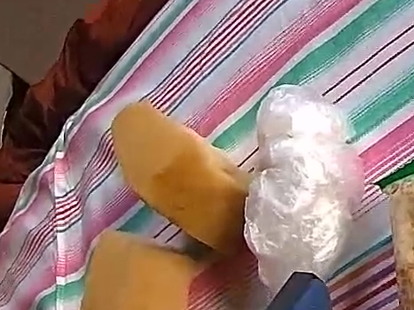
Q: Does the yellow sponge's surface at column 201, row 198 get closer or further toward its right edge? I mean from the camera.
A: Further.
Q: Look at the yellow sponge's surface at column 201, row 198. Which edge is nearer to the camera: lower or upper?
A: The upper edge.
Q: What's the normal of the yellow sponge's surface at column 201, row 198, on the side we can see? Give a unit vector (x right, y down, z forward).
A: [0.35, 0.48, -0.80]
